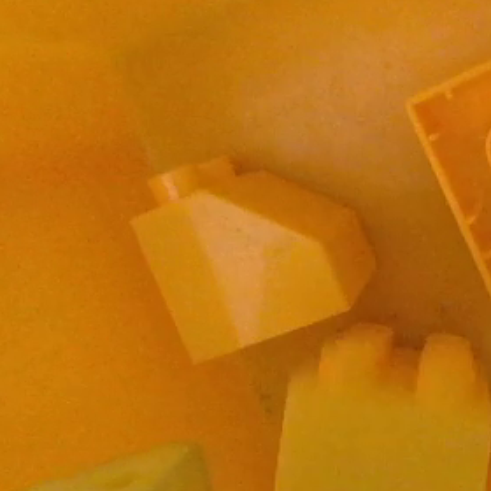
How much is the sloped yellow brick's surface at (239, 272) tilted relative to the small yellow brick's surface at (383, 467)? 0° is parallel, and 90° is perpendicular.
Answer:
9°
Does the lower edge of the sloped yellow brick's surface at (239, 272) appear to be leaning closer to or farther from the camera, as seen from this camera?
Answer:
farther
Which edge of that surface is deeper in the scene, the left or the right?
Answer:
left
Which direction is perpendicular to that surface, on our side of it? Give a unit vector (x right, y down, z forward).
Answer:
(-0.33, 0.26, -0.91)
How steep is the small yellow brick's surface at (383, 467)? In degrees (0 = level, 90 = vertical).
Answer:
6°
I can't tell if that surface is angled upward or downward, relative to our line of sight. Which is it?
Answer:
down
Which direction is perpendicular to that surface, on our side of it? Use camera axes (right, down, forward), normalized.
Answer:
(-0.26, 0.13, -0.96)
